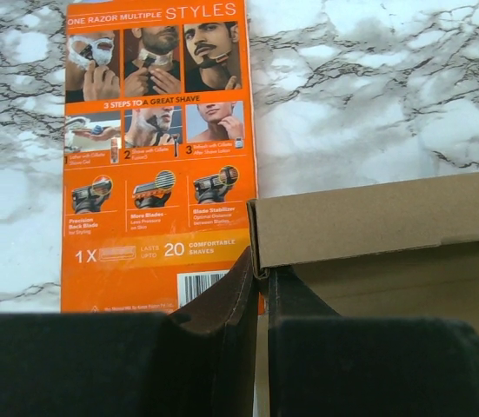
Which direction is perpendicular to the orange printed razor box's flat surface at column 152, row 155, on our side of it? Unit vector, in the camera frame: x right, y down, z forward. [-0.12, -0.16, -0.98]
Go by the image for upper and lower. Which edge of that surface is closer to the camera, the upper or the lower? lower
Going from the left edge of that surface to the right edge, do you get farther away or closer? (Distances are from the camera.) closer
